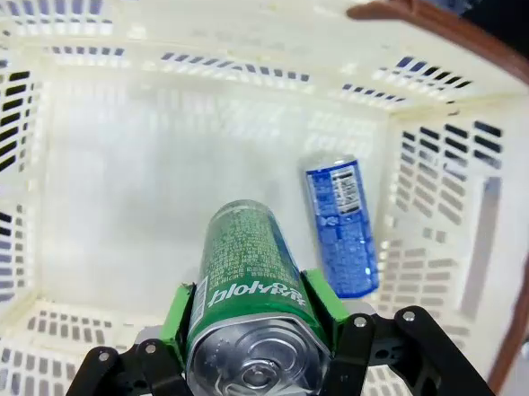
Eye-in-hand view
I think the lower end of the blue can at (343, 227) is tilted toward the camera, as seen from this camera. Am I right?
Nope.

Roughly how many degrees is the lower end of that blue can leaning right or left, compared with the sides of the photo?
Right by 12 degrees.

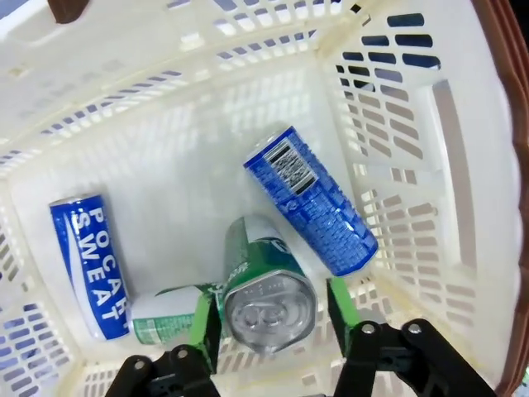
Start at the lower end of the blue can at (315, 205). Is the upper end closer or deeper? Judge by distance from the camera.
Closer.

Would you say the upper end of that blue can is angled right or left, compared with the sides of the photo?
Left.

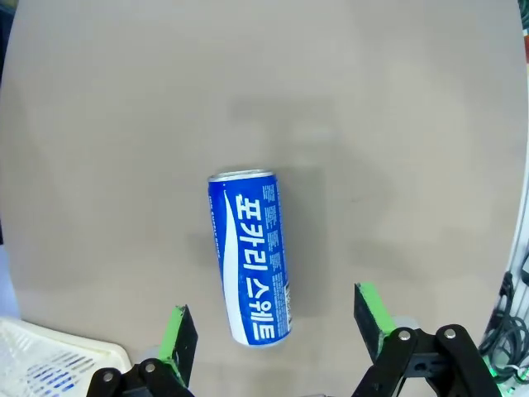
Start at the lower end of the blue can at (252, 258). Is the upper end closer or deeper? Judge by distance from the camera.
Closer.

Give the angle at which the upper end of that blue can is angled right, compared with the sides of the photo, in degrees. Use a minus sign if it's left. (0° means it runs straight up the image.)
-7

